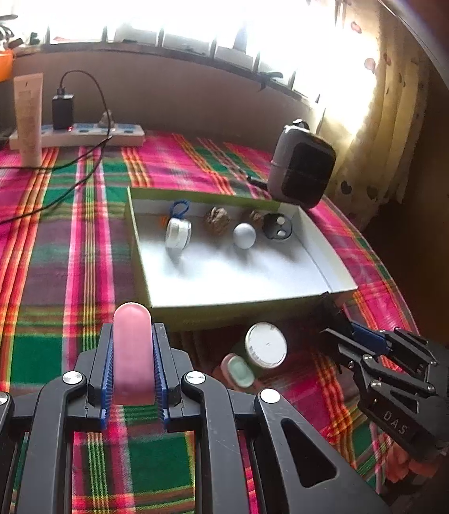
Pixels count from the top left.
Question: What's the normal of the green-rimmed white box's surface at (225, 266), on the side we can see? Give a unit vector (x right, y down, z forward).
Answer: x=0.37, y=-0.68, z=-0.63

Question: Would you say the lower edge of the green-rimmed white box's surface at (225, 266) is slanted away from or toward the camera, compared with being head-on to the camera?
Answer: Toward

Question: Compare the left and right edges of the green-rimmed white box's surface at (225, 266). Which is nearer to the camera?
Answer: Left

